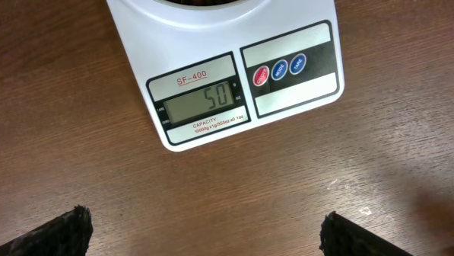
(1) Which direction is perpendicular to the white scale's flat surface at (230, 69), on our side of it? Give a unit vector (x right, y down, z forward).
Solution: x=0.12, y=0.28, z=-0.95
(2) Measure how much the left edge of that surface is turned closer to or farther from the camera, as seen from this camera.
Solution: 8 deg closer to the camera
